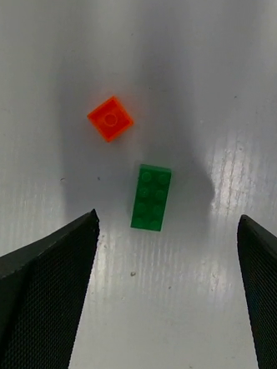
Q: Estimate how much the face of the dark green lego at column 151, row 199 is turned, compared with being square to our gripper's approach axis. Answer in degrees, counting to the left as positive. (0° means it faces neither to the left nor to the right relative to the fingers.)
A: -10
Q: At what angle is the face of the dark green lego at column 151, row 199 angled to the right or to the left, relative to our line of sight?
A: right by 3 degrees
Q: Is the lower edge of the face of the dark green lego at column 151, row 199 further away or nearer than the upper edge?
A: further away
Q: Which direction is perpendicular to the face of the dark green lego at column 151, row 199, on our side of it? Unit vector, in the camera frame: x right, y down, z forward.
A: [0.01, 0.22, -0.97]
